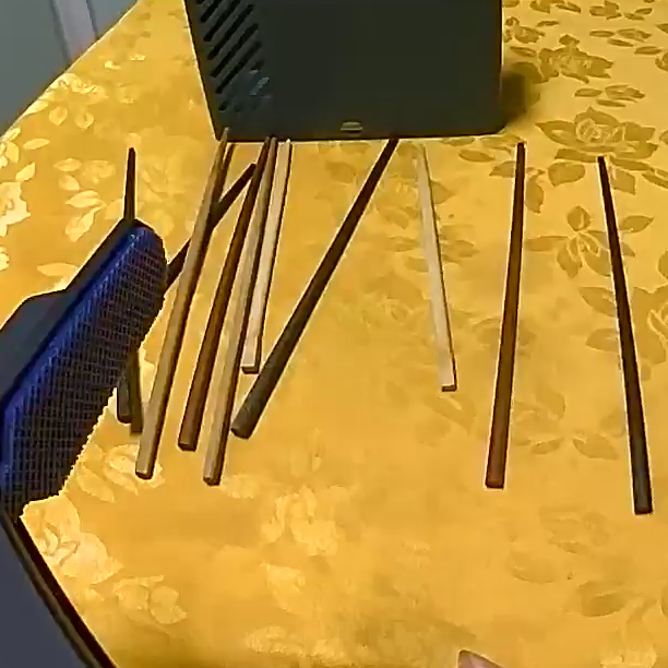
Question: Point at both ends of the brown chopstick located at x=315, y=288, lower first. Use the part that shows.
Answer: x=237, y=435 and x=393, y=139

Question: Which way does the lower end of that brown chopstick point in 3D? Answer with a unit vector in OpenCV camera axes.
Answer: (-0.34, 0.74, -0.57)

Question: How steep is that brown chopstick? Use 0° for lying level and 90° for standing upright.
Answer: 1 degree

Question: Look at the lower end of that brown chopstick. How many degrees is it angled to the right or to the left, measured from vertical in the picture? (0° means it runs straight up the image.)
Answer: to the left by 28 degrees

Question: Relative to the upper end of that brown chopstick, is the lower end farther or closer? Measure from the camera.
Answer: closer

